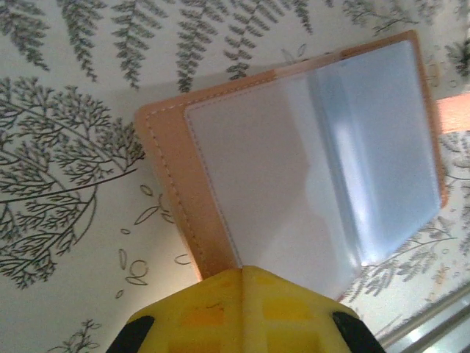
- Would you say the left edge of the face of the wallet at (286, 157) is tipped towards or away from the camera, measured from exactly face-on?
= towards the camera
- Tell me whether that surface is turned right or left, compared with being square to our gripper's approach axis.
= right
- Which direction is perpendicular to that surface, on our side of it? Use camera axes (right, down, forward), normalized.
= (0.42, 0.03, -0.90)
